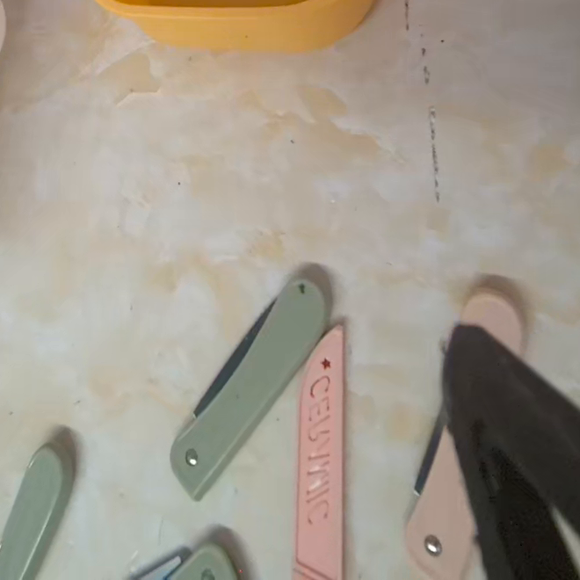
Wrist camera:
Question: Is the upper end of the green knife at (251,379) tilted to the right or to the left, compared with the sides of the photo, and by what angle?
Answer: 34 degrees to the right

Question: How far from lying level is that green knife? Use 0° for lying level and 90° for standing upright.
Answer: 3 degrees

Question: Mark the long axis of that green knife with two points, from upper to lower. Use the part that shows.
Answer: (315,283) and (180,484)

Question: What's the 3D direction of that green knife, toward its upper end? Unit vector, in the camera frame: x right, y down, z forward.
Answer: (0.61, -0.79, -0.06)

